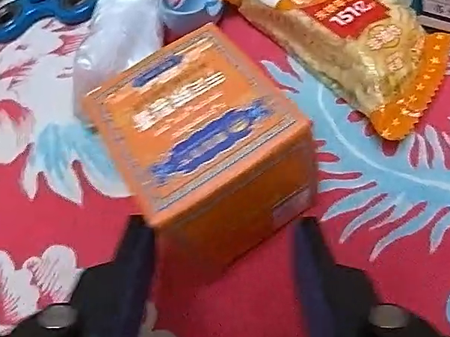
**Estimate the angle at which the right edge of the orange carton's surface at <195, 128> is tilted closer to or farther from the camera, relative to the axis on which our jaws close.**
12 degrees closer to the camera.

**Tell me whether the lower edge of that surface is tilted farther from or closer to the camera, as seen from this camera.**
Closer to the camera.

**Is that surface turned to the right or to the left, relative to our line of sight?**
To the left.

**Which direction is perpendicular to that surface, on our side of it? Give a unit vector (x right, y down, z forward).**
(-0.21, -0.45, -0.87)

